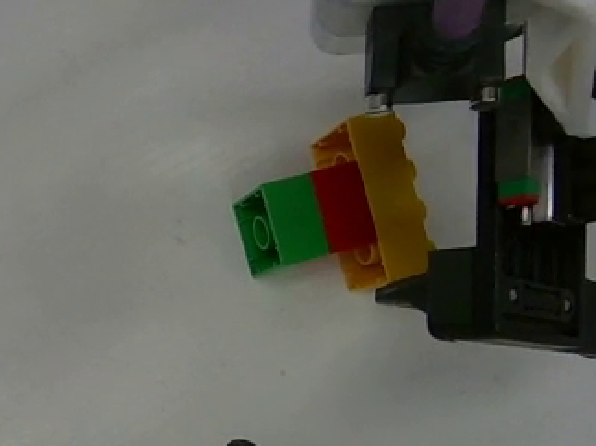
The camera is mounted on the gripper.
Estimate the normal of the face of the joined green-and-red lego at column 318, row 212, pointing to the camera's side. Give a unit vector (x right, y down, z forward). x=0.36, y=-0.17, z=-0.92
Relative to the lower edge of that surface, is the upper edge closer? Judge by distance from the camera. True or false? false
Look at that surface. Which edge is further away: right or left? right
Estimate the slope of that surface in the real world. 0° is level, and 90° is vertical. 3°
